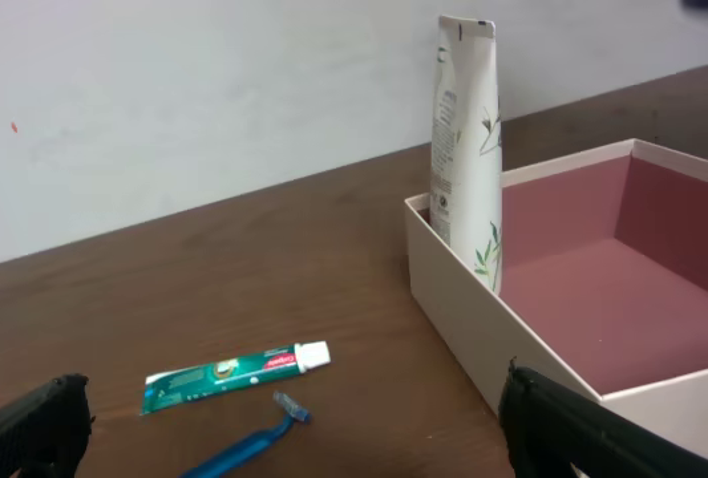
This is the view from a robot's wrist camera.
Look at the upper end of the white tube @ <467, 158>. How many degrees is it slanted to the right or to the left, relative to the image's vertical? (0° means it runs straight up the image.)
1 degree left.
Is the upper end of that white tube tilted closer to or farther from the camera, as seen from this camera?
Closer.
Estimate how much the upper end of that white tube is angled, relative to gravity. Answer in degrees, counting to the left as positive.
1
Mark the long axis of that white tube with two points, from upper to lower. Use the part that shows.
<463, 12> and <469, 292>
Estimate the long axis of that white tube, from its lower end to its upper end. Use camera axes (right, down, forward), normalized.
x=-0.12, y=-0.89, z=-0.44
